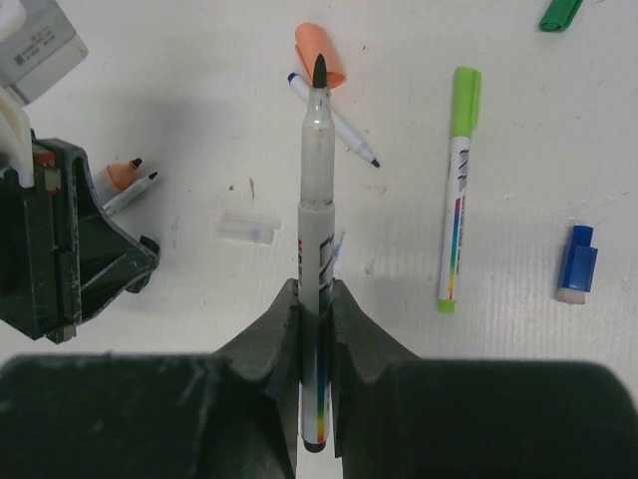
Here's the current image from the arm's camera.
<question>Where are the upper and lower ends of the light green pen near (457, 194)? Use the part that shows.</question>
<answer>(468, 66) and (445, 313)</answer>
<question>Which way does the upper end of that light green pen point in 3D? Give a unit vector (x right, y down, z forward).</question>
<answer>[0.11, -0.99, 0.05]</answer>
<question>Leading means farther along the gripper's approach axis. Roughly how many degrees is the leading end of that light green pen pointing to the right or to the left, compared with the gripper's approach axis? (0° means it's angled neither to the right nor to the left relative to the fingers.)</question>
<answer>8 deg right</answer>
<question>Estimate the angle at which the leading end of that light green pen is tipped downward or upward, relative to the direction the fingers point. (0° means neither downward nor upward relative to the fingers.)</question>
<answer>37 deg up</answer>
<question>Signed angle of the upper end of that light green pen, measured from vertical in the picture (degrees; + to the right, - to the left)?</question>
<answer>5</answer>
